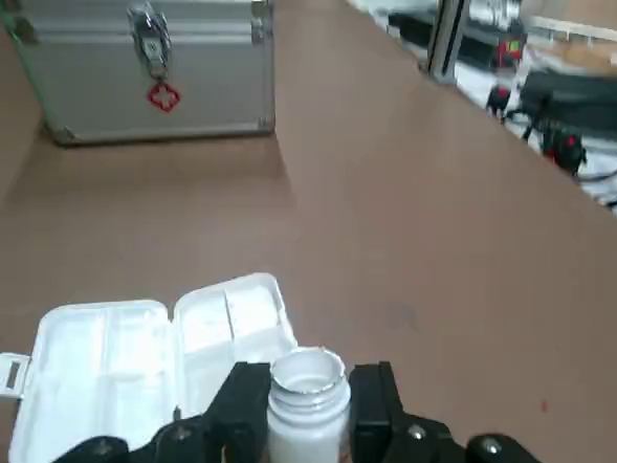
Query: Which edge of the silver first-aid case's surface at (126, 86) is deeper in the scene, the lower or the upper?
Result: Lower
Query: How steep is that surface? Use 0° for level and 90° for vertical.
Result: 89 degrees
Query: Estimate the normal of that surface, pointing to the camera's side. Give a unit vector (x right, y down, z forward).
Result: [0.23, 0.64, -0.73]
